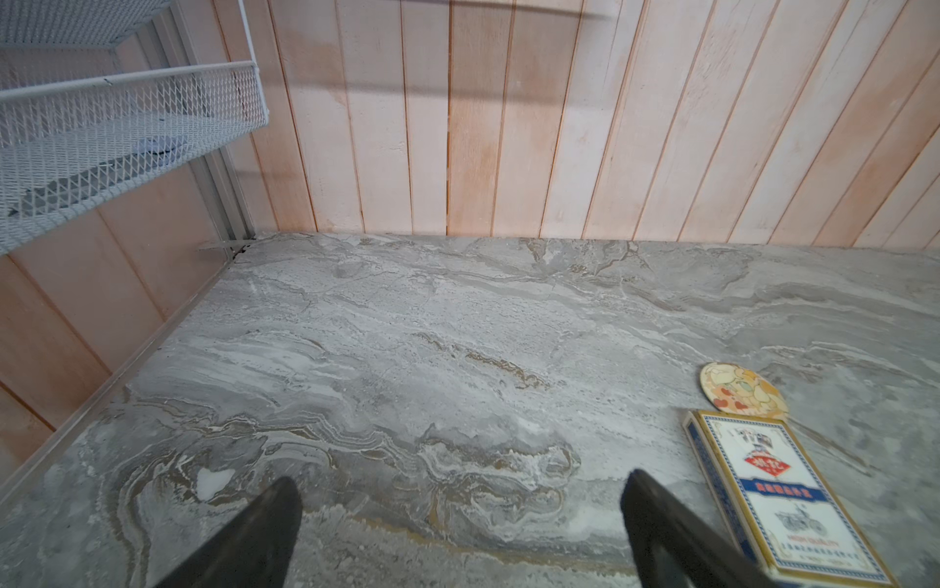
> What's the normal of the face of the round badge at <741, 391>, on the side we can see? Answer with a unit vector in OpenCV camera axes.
(0.03, -0.77, -0.63)
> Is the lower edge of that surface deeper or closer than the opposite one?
Closer.
